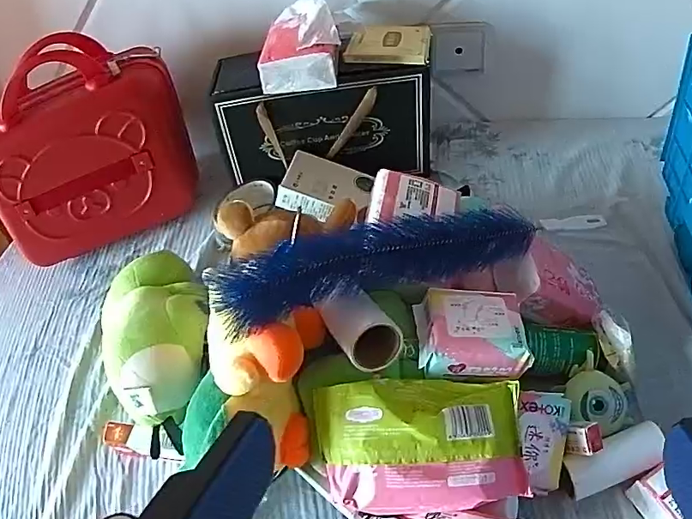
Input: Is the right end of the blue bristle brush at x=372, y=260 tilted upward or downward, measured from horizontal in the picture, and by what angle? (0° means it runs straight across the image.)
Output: 12° up
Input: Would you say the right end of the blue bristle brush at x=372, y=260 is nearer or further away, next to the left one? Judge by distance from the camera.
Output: further away
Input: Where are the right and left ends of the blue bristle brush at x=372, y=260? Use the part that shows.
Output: x=536, y=225 and x=209, y=297
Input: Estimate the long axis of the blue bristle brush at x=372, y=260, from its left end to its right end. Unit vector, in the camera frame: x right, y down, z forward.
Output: [0.88, -0.19, 0.43]
